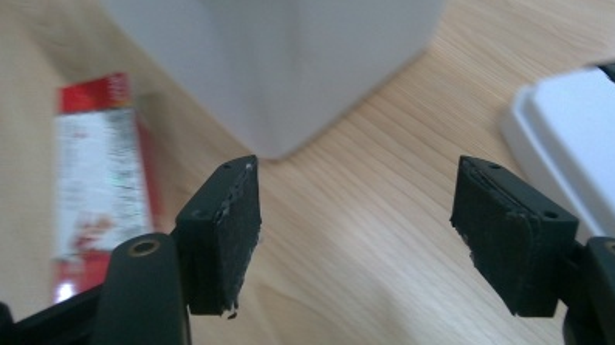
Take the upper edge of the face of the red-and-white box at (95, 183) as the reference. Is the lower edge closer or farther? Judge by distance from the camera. Closer
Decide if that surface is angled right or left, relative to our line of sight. Left
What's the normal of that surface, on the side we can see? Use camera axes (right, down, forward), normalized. (-0.08, -0.51, -0.85)
